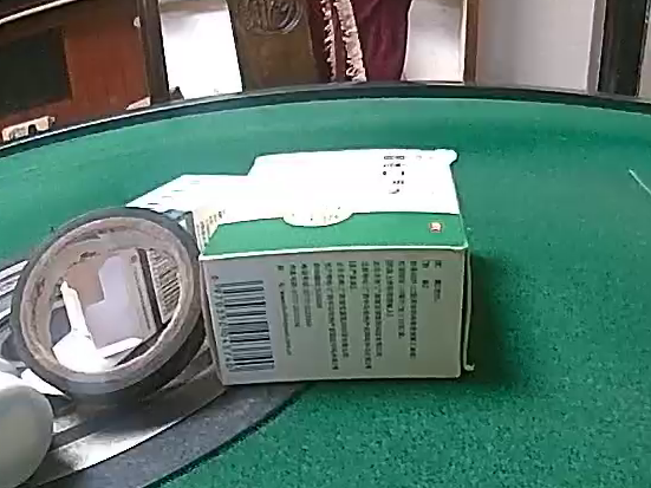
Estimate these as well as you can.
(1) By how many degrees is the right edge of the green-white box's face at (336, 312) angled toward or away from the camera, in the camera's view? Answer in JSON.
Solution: {"direction": "toward", "degrees": 2}
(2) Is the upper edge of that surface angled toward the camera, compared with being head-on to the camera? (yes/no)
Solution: Yes.
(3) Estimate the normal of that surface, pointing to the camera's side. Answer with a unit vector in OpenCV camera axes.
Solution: [-0.05, 0.35, -0.93]
